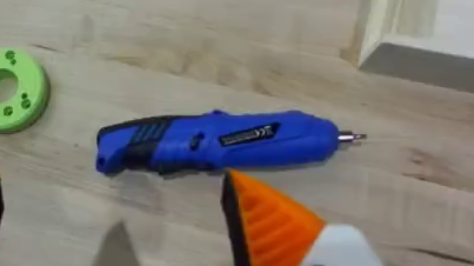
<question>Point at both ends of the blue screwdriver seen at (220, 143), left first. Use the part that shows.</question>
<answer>(96, 147) and (366, 138)</answer>
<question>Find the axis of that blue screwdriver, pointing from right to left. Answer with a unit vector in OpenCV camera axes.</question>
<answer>(-1.00, 0.03, -0.09)</answer>
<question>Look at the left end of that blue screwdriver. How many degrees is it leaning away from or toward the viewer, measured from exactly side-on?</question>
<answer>Toward by 3°</answer>
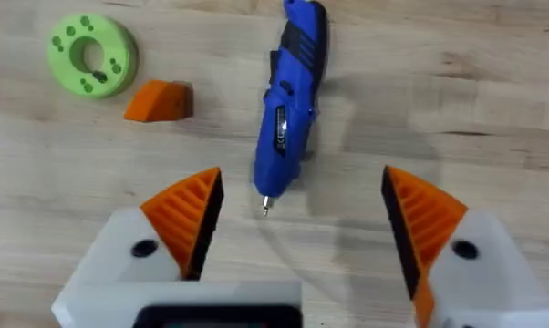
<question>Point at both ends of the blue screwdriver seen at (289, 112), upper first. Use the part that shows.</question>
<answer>(314, 1) and (265, 215)</answer>
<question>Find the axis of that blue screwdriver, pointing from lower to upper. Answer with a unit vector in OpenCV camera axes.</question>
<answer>(0.22, -0.97, -0.13)</answer>
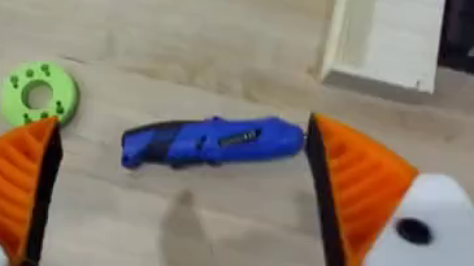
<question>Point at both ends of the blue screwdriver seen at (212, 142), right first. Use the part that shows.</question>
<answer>(305, 139) and (121, 146)</answer>
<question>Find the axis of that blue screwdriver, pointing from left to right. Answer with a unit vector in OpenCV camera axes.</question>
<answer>(1.00, -0.04, 0.07)</answer>
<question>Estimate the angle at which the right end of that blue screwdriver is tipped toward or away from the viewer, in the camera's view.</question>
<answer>Away by 1°</answer>
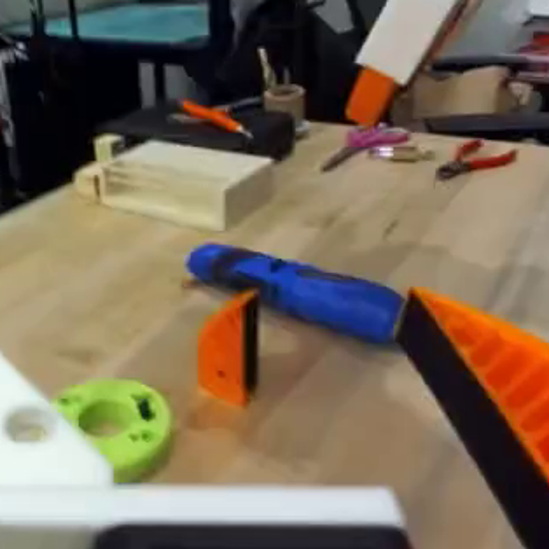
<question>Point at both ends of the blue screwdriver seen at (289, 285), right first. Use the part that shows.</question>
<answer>(398, 322) and (189, 251)</answer>
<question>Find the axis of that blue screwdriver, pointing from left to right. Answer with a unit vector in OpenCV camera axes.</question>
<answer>(0.81, 0.27, -0.52)</answer>
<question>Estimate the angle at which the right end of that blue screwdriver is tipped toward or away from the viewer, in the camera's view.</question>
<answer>Toward by 30°</answer>
